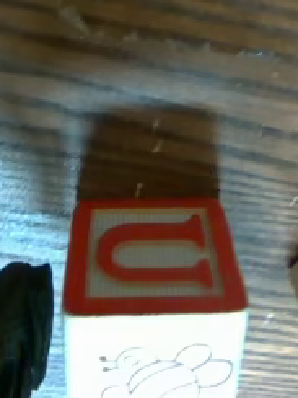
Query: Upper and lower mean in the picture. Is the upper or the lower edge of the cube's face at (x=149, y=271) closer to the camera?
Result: Lower
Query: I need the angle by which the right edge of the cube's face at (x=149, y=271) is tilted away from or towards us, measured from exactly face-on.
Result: Away by 3°
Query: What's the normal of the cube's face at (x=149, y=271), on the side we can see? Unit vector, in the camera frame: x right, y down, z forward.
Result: (0.04, -0.76, -0.64)
